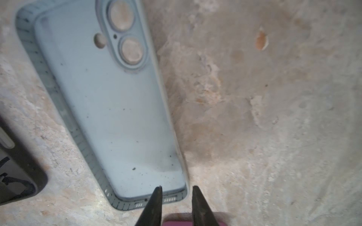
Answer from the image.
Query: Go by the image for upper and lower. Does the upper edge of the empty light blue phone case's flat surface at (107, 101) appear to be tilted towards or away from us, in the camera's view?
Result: towards us
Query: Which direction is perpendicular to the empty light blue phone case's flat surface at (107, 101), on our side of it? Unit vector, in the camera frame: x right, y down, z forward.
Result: (0.02, 0.29, -0.96)
